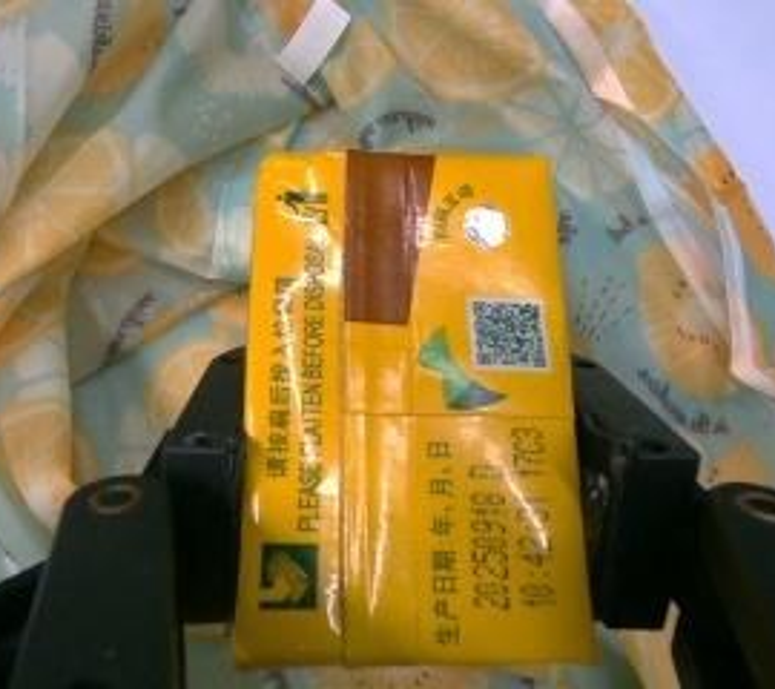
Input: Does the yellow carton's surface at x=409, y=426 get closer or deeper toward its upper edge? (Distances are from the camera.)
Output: Deeper
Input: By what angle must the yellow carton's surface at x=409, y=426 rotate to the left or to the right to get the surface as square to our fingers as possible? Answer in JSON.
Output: {"turn": "none", "degrees": 0}
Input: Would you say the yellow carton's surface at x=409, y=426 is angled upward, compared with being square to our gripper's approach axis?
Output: Yes
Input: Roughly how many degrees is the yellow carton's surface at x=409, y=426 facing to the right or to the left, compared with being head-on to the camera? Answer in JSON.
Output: {"direction": "right", "degrees": 7}
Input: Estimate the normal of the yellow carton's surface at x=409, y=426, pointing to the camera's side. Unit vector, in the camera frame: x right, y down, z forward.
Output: x=0.08, y=-0.27, z=-0.96
